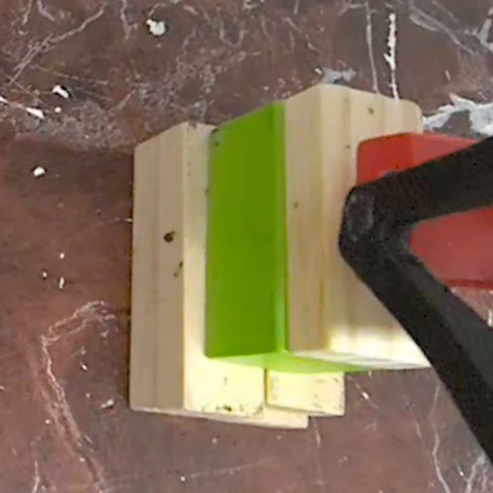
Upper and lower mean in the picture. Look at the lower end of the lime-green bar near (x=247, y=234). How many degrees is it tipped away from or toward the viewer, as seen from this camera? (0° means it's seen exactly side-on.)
toward by 10°

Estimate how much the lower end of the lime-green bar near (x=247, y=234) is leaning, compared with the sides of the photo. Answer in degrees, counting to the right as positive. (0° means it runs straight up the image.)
-2

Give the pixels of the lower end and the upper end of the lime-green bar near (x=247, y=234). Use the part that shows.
(x=242, y=367) and (x=251, y=102)

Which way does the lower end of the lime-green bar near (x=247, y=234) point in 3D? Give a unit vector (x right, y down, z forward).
(-0.04, 0.99, -0.16)

